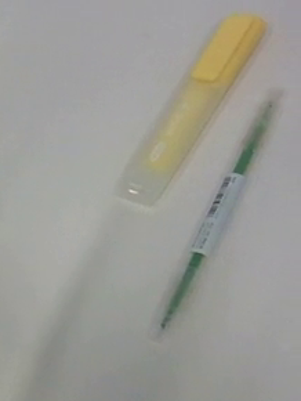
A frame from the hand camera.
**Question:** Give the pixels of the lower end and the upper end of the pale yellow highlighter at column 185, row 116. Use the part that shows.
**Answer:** column 130, row 199 and column 253, row 15

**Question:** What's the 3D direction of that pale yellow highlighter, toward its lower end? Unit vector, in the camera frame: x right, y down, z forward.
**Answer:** [-0.50, 0.84, -0.20]

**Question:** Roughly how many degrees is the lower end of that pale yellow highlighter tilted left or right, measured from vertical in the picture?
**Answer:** 34 deg left

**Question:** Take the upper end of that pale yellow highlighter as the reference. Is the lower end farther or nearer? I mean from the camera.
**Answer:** Nearer

